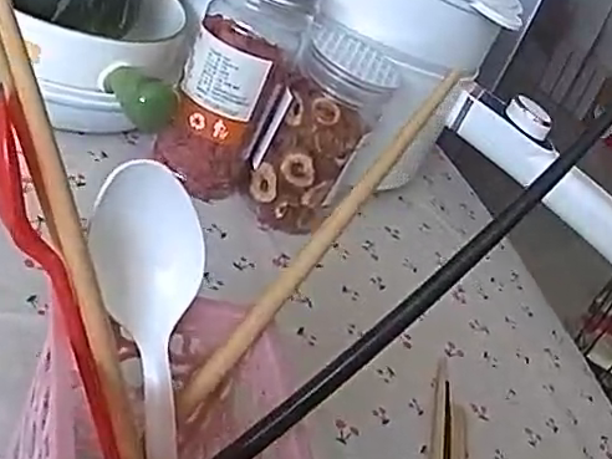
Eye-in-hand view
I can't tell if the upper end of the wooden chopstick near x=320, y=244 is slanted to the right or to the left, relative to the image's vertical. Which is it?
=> Right
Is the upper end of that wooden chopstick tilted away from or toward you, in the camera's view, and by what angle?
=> 11° away
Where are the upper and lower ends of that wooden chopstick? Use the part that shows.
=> x=456, y=70 and x=175, y=413
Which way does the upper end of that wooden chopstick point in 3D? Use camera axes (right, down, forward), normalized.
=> x=0.64, y=-0.75, z=0.18
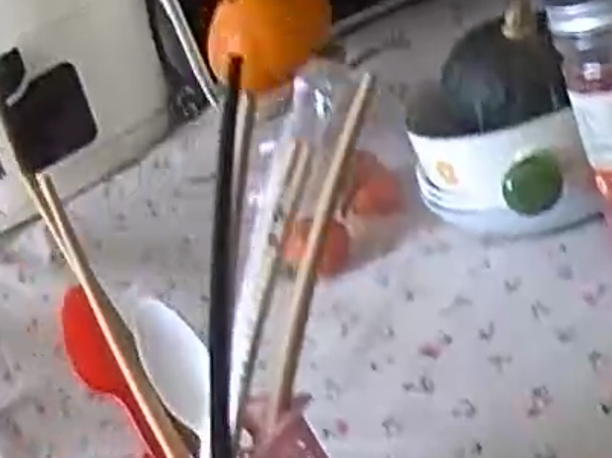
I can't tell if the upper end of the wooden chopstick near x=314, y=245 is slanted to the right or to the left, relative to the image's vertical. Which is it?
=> Right
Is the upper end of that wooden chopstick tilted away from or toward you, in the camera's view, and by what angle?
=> 17° toward
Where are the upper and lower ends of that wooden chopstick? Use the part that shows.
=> x=366, y=71 and x=275, y=422
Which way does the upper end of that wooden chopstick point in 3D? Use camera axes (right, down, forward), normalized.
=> x=0.22, y=-0.94, z=-0.27
